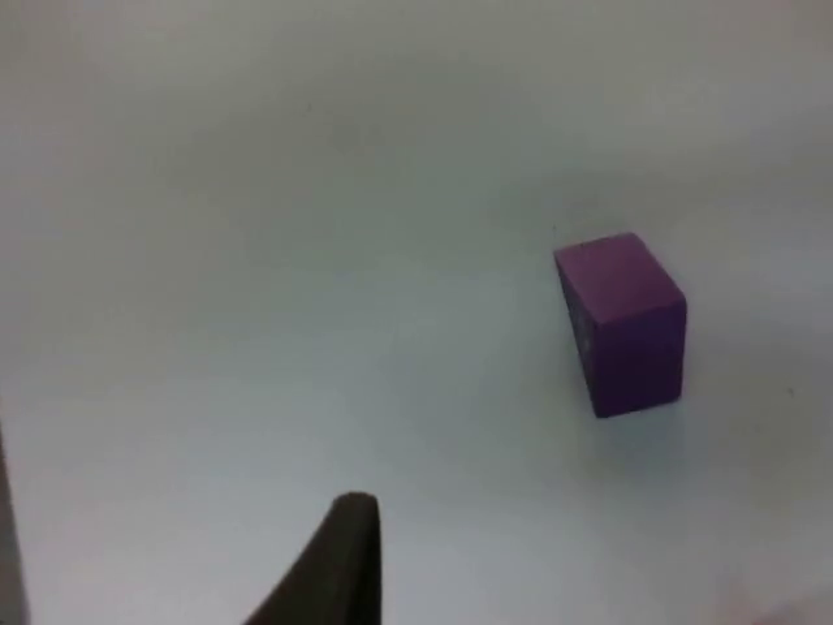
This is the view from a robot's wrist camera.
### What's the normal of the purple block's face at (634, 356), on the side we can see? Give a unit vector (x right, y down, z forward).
[0.15, 0.70, -0.70]

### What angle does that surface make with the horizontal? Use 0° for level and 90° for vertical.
54°

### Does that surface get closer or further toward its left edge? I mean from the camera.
closer

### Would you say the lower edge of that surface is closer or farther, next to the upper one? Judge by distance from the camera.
farther

